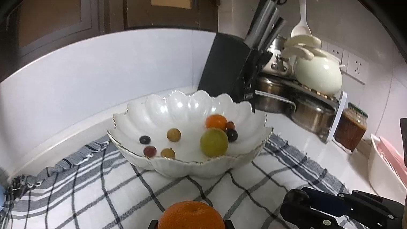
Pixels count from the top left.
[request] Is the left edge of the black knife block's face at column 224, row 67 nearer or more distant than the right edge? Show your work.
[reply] Normal (right, down, forward): (-0.72, 0.23, -0.66)
Result: more distant
